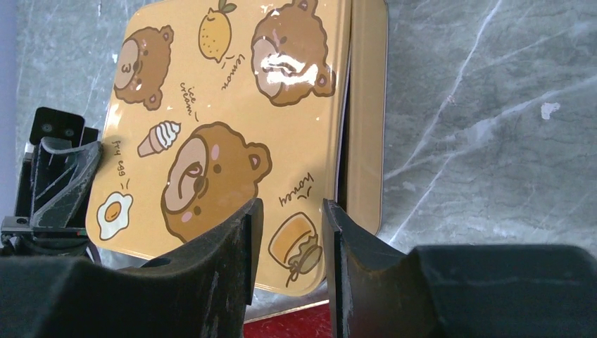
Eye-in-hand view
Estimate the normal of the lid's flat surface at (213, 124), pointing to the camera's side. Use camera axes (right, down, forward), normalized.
[-0.41, -0.09, -0.91]
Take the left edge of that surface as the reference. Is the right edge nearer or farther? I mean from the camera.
Nearer
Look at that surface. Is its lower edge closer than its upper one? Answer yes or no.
Yes
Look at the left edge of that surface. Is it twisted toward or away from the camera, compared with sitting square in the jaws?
Away
